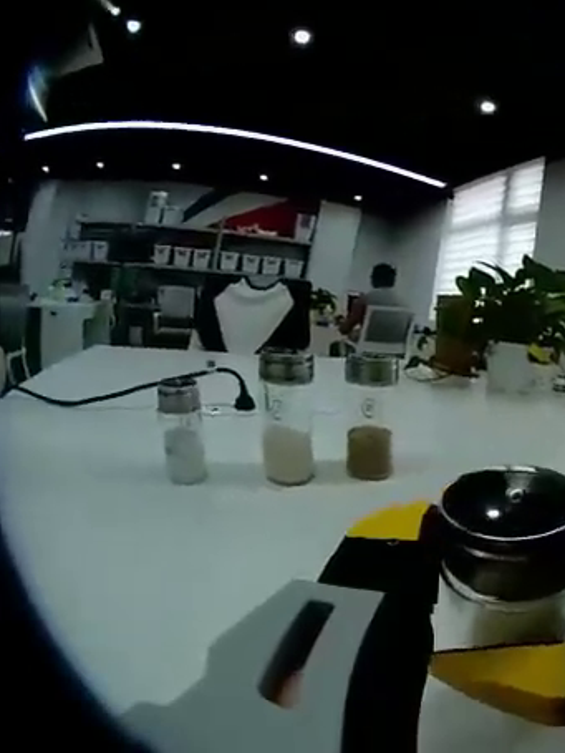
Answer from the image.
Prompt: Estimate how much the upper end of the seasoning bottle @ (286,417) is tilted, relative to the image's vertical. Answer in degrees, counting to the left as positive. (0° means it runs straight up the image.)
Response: 2

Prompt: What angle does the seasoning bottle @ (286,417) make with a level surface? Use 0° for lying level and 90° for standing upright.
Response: 89°

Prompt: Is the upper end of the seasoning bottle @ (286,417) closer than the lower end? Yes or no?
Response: yes

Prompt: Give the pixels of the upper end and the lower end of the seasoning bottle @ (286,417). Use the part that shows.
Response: (287,350) and (291,484)

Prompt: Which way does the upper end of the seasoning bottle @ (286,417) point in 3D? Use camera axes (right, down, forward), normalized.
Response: (0.03, -0.98, -0.19)

